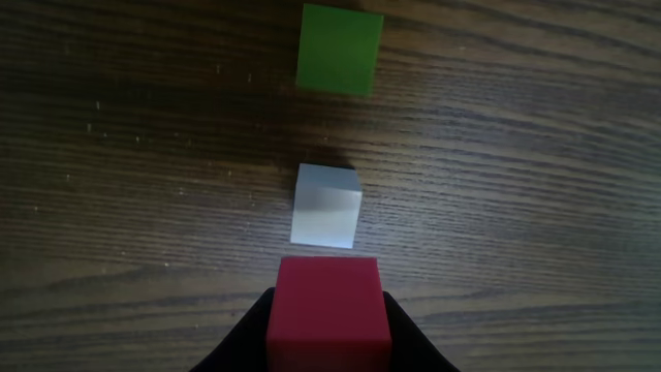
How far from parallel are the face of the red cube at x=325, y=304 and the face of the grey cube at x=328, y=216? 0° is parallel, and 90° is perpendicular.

83 degrees

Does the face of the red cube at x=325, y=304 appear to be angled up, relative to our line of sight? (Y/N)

Y

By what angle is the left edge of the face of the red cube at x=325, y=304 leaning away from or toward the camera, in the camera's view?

3 degrees toward the camera

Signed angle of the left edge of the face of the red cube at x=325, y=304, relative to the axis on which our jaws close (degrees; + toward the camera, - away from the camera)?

1

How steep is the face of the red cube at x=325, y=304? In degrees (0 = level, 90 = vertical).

78 degrees

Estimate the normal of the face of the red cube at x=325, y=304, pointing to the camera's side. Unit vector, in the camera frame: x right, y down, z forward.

x=0.05, y=-0.84, z=-0.54

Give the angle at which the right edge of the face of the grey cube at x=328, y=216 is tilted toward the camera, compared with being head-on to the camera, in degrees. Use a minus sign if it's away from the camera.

0

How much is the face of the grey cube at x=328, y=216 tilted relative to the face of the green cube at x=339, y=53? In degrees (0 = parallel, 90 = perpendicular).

4 degrees

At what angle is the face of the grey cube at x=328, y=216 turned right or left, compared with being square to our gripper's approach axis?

1 degree right

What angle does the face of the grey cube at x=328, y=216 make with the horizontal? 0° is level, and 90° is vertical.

5 degrees

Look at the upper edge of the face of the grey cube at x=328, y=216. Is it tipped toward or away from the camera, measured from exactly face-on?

Toward the camera

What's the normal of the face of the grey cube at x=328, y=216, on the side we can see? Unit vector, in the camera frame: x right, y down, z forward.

x=0.00, y=0.44, z=-0.90

